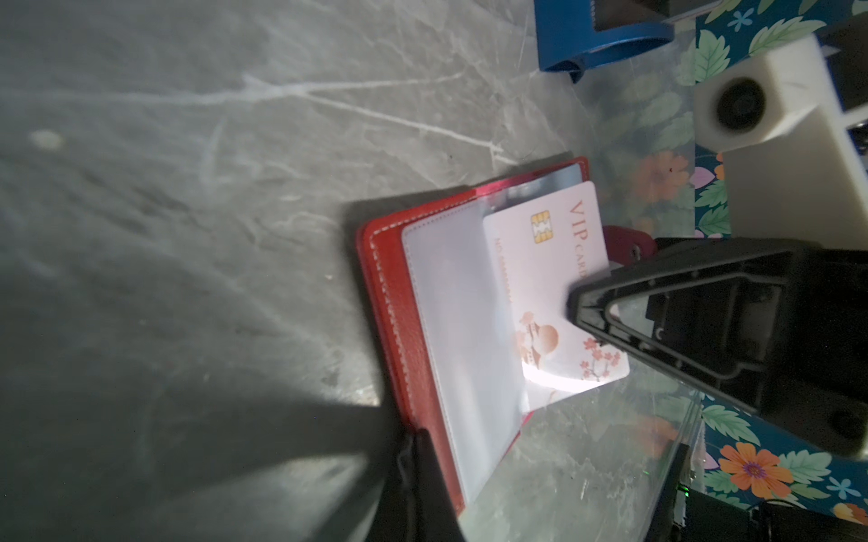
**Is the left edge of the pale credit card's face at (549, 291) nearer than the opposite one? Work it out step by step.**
Normal (right, down, forward): x=0.23, y=0.12, z=-0.96
Result: Yes

